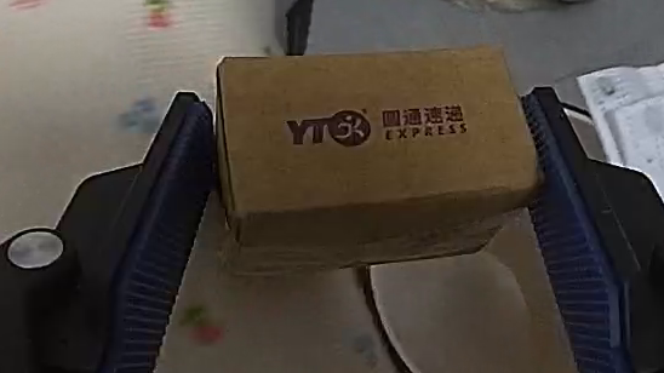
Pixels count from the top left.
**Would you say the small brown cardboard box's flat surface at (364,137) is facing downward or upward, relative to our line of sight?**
Upward.

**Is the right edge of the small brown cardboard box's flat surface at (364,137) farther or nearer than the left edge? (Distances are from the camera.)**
Farther.

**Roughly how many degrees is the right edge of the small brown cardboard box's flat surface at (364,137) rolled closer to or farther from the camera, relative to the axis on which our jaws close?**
Farther from the camera by 6 degrees.

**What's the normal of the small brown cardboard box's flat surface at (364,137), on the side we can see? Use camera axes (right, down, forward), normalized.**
(0.09, -0.34, -0.94)

